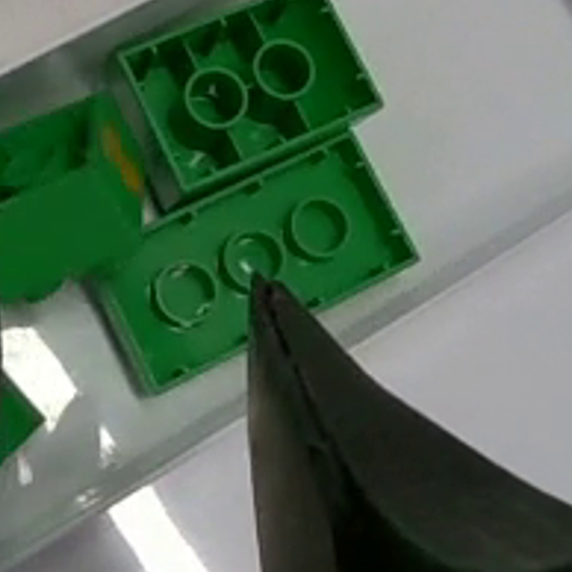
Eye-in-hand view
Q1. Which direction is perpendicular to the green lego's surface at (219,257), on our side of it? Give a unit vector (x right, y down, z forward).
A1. [0.26, -0.09, -0.96]

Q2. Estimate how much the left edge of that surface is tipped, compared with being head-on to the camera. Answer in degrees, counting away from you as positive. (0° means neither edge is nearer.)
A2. -12

